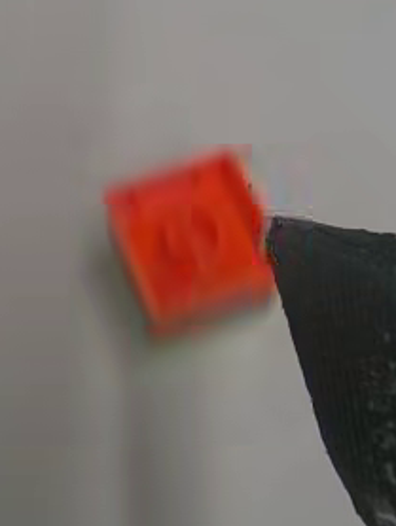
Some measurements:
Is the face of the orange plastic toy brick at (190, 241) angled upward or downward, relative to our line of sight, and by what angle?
23 deg upward
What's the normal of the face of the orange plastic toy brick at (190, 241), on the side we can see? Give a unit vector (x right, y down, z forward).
x=0.14, y=-0.36, z=-0.92
